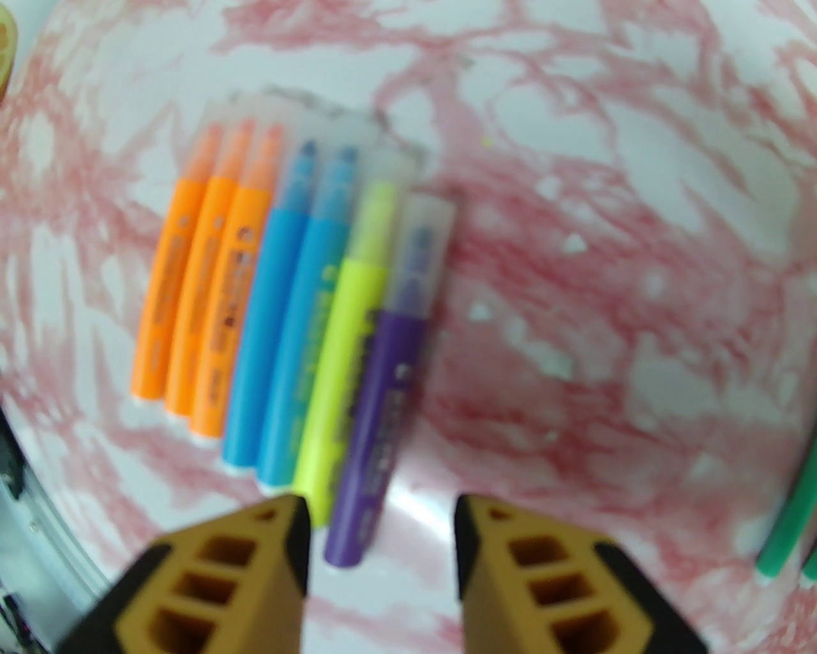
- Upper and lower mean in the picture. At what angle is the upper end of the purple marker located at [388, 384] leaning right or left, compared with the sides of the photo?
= right by 14°
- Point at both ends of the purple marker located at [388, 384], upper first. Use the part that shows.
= [432, 195] and [342, 567]
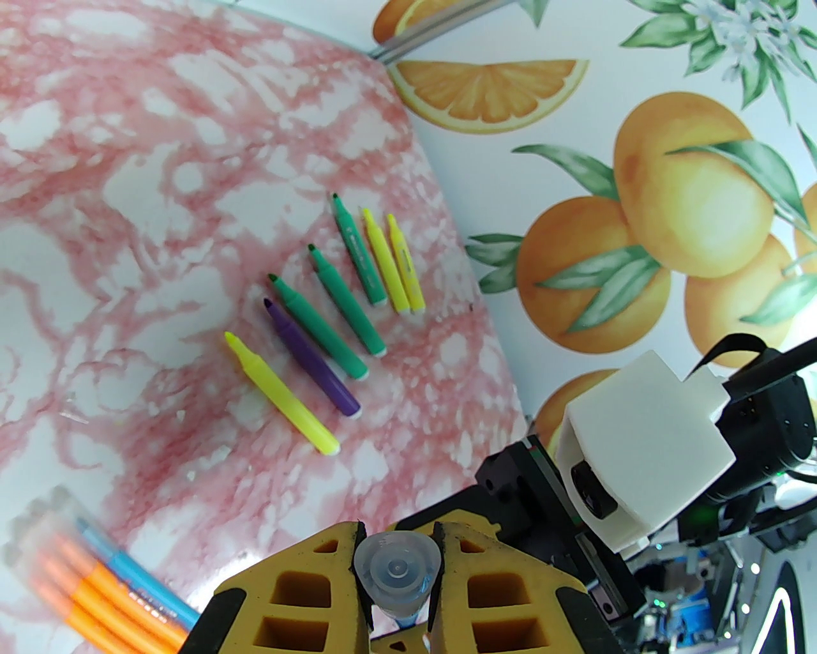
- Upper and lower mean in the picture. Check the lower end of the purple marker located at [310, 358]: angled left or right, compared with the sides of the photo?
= right
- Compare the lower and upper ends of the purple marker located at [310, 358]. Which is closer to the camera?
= the upper end
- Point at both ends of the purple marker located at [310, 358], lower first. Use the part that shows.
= [357, 417] and [265, 298]
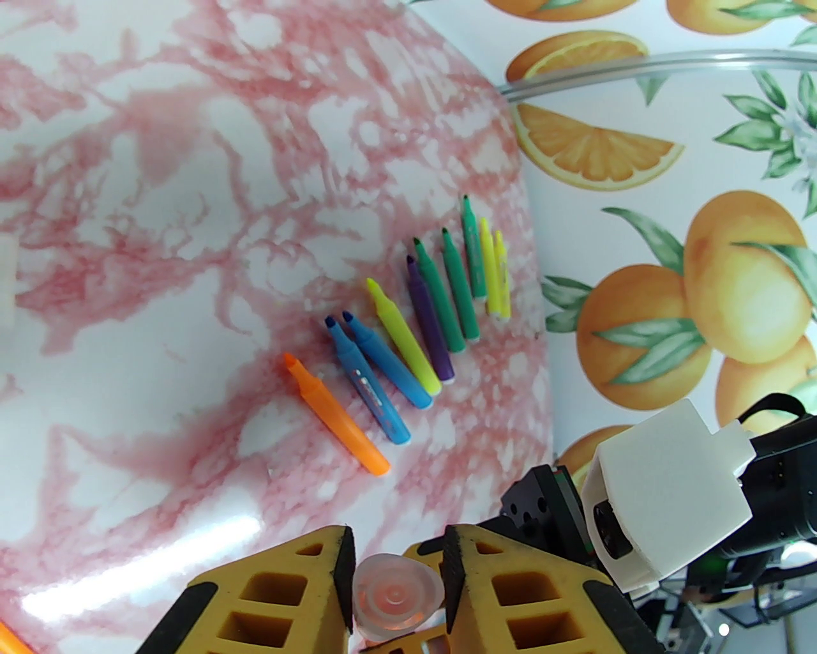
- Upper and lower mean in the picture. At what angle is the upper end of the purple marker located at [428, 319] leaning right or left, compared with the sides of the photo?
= left by 17°
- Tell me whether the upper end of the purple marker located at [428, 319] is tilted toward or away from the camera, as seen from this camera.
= toward the camera
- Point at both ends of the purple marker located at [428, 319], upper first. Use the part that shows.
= [408, 255] and [447, 383]
